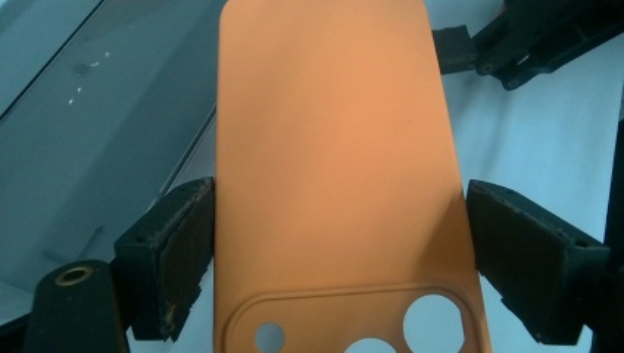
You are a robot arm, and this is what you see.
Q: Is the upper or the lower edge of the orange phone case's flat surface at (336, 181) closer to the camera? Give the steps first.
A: Normal (right, down, forward): x=-0.02, y=-0.28, z=-0.96
Result: the lower edge
